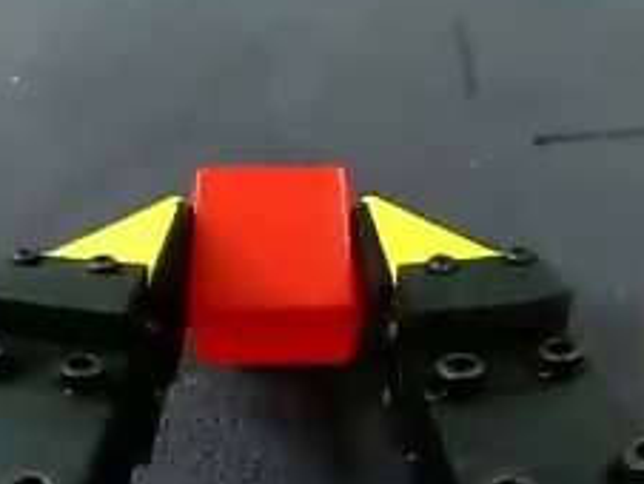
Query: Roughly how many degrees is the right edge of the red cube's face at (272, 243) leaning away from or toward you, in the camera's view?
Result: 4° toward.
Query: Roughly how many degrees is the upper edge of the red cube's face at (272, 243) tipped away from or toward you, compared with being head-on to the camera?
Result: 35° away.
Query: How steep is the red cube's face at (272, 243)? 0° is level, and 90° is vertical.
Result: 5°.
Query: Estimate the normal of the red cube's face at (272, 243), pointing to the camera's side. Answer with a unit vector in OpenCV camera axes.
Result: x=-0.01, y=-0.57, z=-0.82
